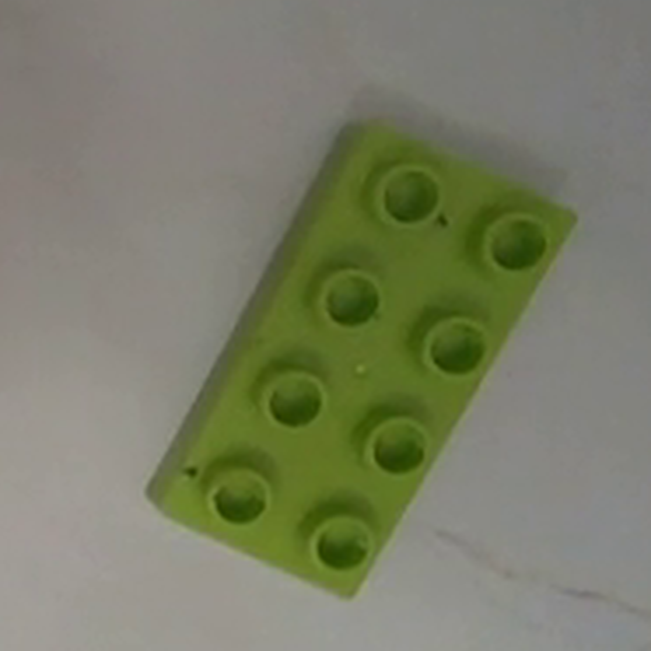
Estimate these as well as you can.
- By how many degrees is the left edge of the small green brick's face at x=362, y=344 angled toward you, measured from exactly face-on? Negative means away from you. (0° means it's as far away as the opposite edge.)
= 17
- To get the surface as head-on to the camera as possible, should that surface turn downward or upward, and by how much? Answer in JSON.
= {"turn": "up", "degrees": 8}
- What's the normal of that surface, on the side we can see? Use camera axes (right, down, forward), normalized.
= x=0.28, y=0.13, z=-0.95
